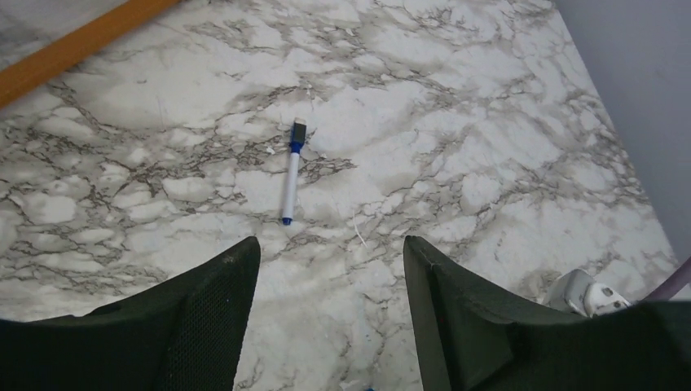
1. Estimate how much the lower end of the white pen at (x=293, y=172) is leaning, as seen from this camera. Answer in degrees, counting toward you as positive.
20
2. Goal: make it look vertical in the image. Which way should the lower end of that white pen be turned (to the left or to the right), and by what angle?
Turn it 7 degrees to the right.
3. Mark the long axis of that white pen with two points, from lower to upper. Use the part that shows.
(x=286, y=225) and (x=300, y=118)
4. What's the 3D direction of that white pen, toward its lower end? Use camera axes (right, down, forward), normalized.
(-0.08, 0.95, -0.29)
